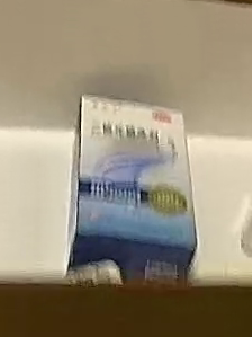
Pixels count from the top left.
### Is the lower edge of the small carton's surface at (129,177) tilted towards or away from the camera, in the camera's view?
towards

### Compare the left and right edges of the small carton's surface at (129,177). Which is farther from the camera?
right

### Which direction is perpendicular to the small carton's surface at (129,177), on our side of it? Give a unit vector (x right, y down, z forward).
[0.21, -0.75, -0.62]

